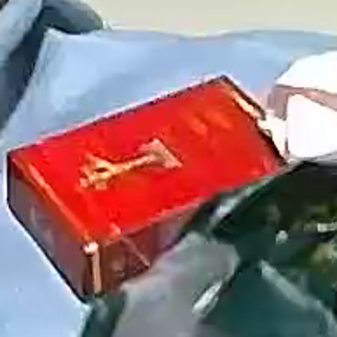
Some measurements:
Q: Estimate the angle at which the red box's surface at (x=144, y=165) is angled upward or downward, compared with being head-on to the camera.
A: up by 51°
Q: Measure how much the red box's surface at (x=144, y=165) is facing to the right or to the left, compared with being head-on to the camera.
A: left by 2°
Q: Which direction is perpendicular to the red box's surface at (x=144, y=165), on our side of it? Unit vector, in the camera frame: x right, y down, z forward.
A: [-0.01, -0.77, -0.64]
